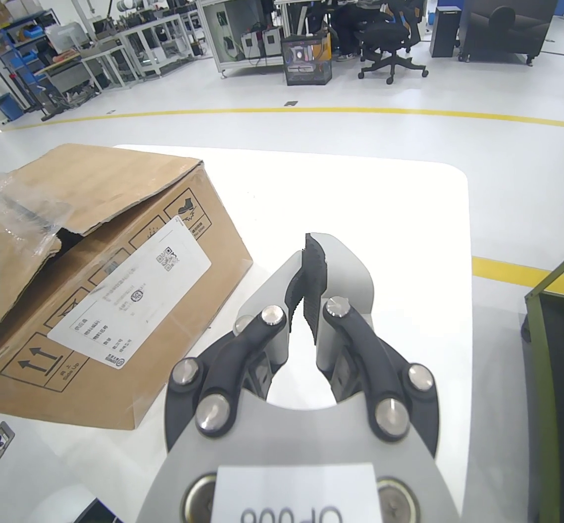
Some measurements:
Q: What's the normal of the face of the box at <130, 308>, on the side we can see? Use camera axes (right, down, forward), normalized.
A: [0.84, 0.29, -0.46]
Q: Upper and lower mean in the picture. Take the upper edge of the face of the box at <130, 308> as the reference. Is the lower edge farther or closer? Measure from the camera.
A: Farther.
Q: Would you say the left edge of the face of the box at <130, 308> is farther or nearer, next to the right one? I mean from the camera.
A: Nearer.
